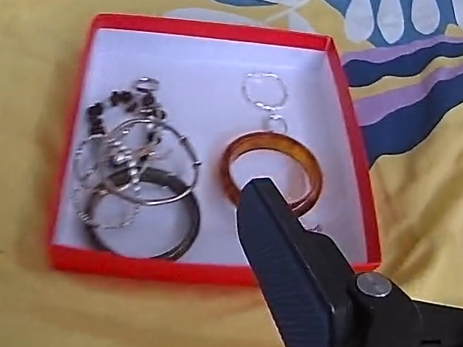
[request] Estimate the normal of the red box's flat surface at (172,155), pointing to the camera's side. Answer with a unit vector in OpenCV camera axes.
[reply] x=0.23, y=-0.55, z=-0.80
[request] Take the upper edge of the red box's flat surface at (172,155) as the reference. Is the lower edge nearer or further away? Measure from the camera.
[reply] Nearer
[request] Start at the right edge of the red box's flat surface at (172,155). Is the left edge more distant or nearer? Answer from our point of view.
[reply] Nearer
